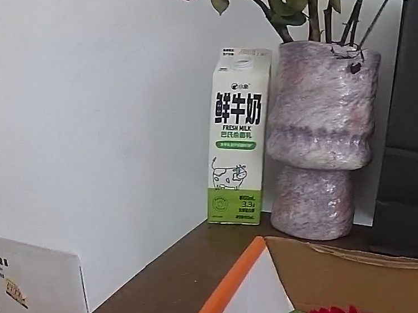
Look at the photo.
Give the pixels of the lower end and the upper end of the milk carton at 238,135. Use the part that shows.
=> 236,223 and 243,48
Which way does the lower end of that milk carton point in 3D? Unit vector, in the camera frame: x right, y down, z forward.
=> (0.01, 0.99, 0.15)
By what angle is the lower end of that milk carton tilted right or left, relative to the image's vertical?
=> Left by 2 degrees.
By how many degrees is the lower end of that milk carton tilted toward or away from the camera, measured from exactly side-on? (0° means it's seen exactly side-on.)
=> Away from the camera by 6 degrees.
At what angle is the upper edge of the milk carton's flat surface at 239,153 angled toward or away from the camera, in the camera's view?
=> Toward the camera by 9 degrees.
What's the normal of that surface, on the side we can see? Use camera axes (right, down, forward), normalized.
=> (-0.18, 0.16, -0.97)
